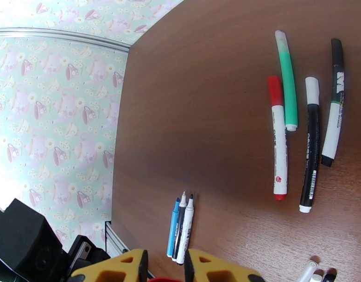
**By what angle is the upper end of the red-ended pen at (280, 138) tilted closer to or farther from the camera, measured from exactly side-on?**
11° farther

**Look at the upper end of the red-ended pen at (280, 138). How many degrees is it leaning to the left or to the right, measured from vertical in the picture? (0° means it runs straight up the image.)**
3° left

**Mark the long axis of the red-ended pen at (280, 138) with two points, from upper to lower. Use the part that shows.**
(273, 76) and (279, 200)

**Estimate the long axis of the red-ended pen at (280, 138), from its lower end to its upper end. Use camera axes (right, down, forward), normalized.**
x=0.03, y=-0.99, z=0.15

